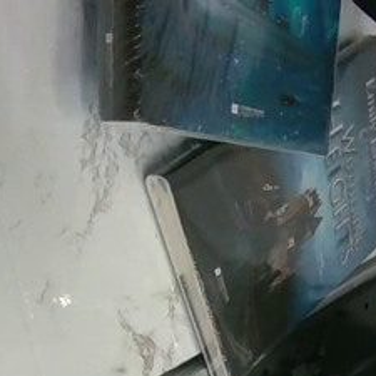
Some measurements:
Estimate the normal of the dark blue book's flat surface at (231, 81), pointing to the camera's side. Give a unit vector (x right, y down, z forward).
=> [0.63, 0.13, -0.77]
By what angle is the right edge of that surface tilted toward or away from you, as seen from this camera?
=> 43 degrees away from me.
